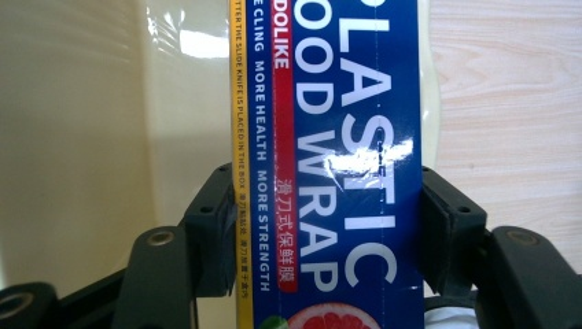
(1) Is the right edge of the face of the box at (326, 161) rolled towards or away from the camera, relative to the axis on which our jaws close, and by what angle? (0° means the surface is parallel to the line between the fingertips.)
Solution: Away by 3°
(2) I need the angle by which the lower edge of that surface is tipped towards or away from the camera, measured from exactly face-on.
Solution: Towards by 1°
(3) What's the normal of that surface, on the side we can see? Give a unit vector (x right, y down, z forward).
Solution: x=0.04, y=0.00, z=-1.00
